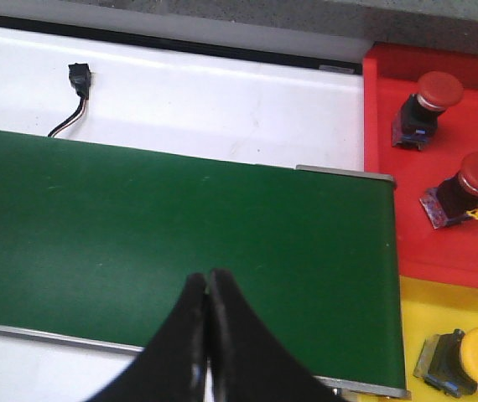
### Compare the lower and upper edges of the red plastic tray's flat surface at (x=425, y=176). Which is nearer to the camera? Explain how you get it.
Normal (right, down, forward): [0.08, -0.44, -0.90]
Result: lower

